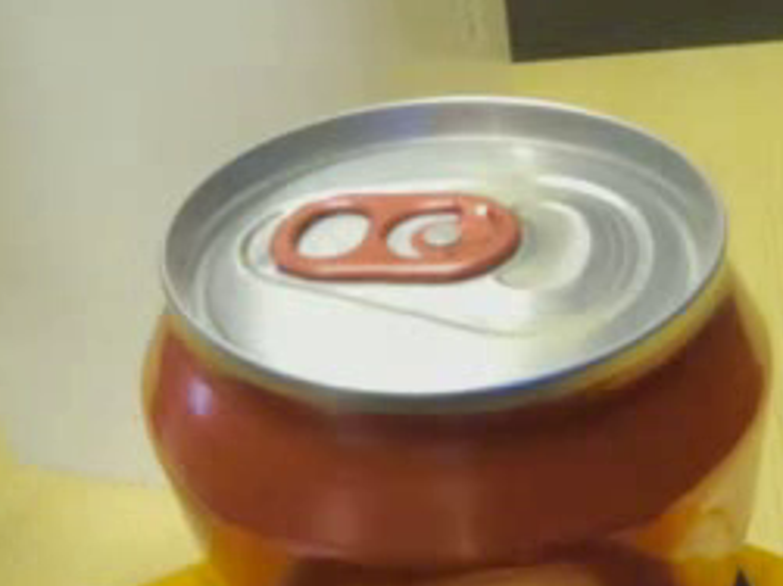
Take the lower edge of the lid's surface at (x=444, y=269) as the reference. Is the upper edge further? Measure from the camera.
yep
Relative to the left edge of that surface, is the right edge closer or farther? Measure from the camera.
closer
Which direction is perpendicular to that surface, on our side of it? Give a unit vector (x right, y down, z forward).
x=-0.14, y=-0.71, z=-0.69
